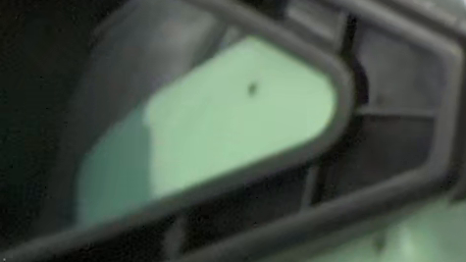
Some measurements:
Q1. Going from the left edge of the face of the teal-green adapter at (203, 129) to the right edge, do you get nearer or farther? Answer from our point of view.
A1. Nearer.

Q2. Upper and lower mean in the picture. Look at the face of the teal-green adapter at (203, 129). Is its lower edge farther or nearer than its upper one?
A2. Nearer.

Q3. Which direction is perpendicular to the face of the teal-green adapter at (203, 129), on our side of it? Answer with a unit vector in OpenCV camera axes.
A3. (-0.81, -0.14, -0.57)

